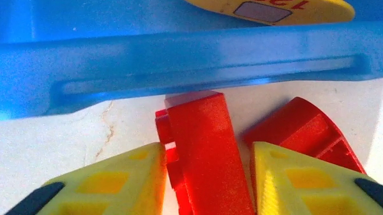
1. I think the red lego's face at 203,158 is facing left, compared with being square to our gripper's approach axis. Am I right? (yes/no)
no
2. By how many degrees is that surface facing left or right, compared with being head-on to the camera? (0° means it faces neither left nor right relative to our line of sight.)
11 deg right
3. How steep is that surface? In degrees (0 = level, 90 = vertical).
7 deg
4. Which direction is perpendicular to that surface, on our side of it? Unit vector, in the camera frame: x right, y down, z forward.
[0.14, 0.06, -0.99]
